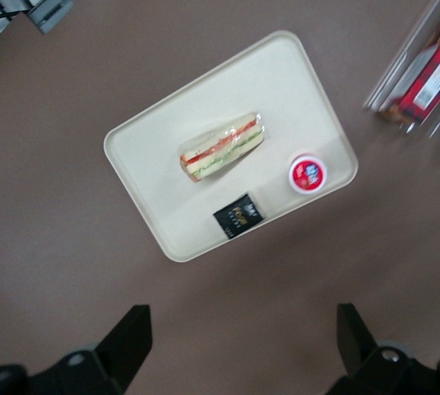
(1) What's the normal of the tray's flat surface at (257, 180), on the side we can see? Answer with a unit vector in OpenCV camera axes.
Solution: [-0.22, 0.21, -0.95]
